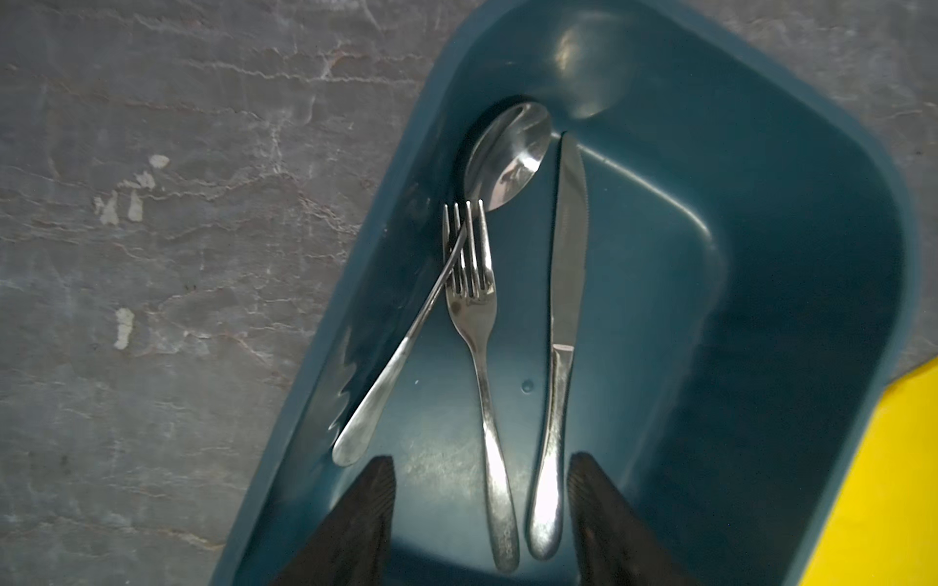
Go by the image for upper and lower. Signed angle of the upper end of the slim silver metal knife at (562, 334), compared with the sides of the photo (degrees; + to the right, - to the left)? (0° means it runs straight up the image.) 5
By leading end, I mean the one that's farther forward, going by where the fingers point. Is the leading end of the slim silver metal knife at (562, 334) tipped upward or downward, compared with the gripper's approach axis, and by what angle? Up by 66°.
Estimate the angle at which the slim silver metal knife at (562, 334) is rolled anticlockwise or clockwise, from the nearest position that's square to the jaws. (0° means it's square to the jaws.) Clockwise by 5°.
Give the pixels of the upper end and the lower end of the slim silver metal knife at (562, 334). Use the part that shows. (578, 133) and (544, 560)
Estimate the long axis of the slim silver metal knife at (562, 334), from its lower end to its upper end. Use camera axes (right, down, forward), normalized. (0.07, -1.00, -0.06)
